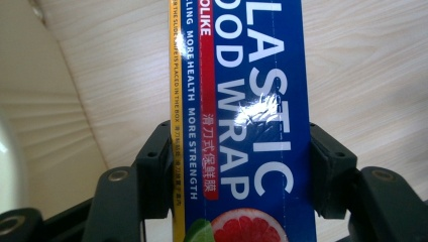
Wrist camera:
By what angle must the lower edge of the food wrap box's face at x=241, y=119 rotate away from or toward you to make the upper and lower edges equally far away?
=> Turn it 8 deg away from me
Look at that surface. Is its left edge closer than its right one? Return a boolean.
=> True
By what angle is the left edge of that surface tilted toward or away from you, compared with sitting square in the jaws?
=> 4 deg toward me
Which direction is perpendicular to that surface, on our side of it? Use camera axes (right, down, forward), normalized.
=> x=0.08, y=-0.13, z=-0.99
